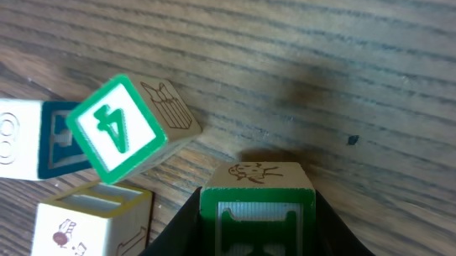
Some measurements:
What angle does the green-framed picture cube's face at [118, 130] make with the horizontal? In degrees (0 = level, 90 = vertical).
1°.
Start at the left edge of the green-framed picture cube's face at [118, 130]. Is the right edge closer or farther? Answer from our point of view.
Closer.
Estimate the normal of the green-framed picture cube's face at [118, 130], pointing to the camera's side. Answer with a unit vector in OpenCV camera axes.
x=-0.28, y=0.08, z=-0.96
